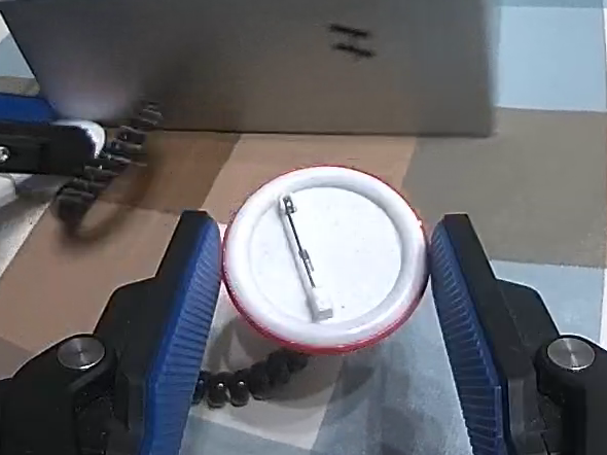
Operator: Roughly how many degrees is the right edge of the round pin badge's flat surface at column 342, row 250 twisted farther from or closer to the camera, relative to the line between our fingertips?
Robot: 2 degrees closer
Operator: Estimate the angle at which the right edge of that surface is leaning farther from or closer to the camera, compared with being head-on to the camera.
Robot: 1 degree closer
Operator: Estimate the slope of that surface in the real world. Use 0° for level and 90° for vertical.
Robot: 19 degrees
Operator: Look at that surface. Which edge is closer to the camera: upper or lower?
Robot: Lower
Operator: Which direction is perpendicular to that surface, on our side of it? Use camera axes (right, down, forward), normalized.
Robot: x=-0.06, y=-0.37, z=-0.93
